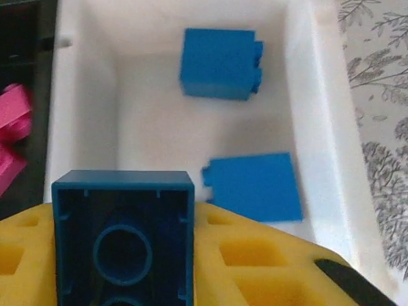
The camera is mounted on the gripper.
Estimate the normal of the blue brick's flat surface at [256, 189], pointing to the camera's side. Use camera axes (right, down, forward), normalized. [-0.01, -0.14, -0.99]
